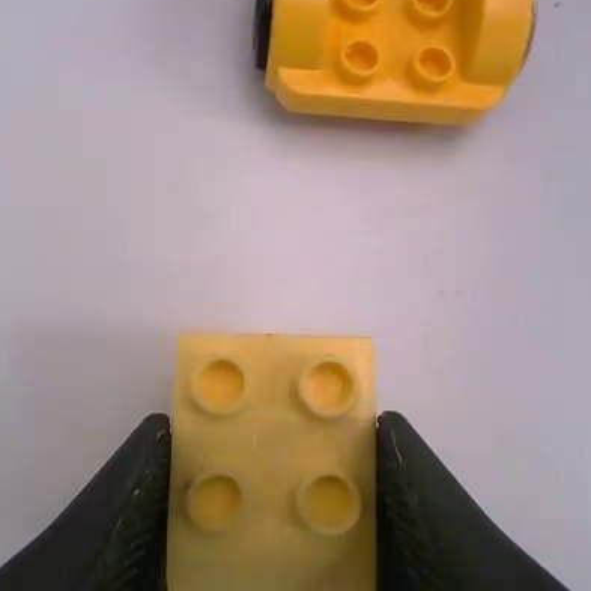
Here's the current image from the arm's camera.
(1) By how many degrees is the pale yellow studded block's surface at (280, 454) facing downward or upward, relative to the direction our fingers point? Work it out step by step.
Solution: Normal (right, down, forward): [0.07, -0.18, -0.98]
Fingers: [-0.05, -0.53, 0.85]
Result: Up by 42°
